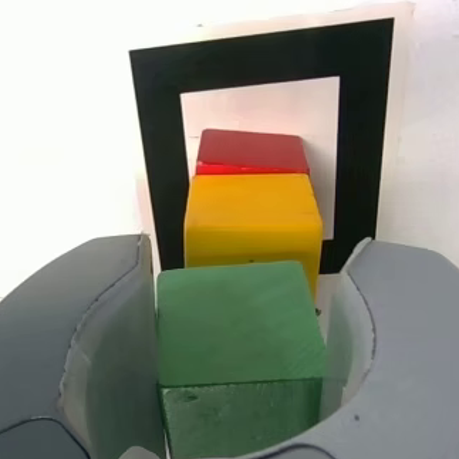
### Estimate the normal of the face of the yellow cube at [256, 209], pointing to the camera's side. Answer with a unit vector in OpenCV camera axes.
[0.00, -0.84, -0.54]

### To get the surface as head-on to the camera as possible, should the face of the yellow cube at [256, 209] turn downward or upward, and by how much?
Turn it down by 59 deg

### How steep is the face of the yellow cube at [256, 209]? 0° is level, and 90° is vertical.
84 deg

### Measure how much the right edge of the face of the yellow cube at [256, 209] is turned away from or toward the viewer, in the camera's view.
Away by 3 deg

